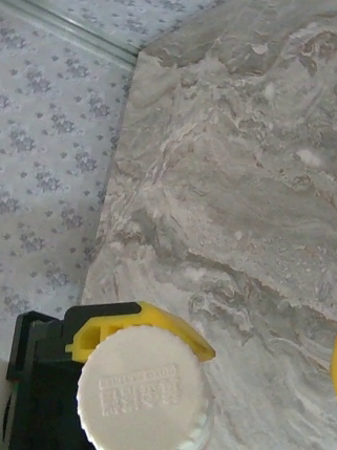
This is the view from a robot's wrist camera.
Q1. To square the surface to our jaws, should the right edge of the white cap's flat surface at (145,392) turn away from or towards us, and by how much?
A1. turn it away from us by 5°

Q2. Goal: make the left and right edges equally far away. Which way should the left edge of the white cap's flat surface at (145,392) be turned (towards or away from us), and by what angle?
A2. turn it towards us by 7°

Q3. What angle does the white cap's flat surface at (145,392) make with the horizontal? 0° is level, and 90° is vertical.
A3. 49°

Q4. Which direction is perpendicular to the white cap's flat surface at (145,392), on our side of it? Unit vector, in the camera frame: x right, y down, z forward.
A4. [-0.07, -0.48, -0.87]

